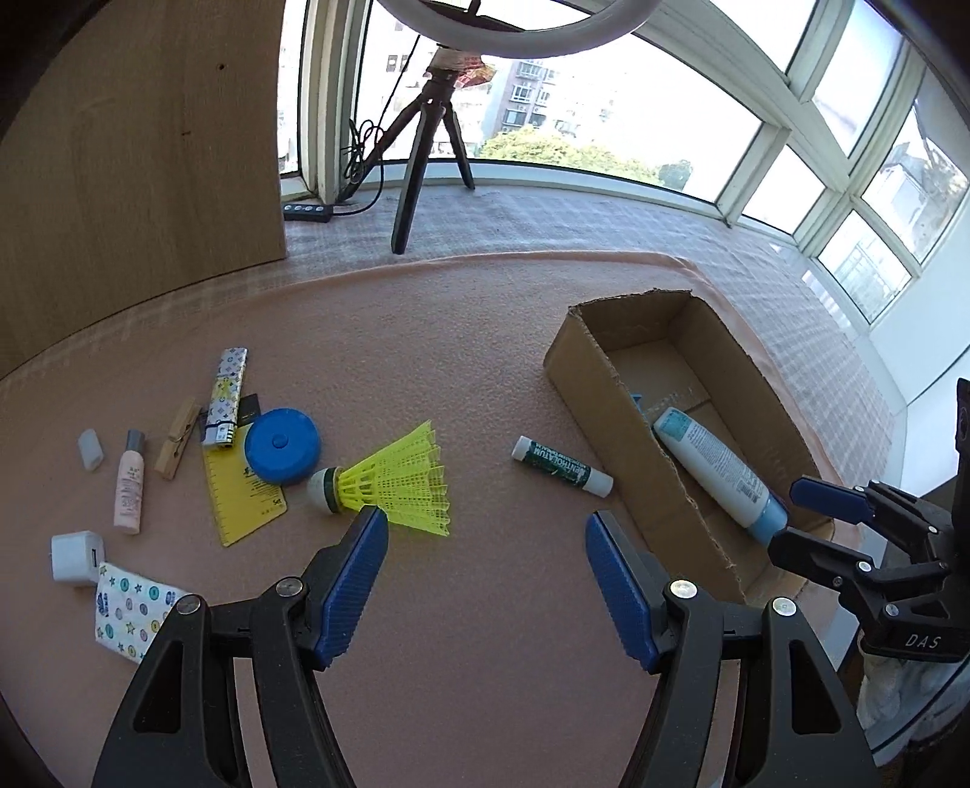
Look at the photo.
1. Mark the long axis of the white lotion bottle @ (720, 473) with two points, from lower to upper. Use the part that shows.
(777, 534) and (659, 416)
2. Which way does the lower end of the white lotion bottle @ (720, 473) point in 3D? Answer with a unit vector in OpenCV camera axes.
[0.65, 0.63, -0.42]
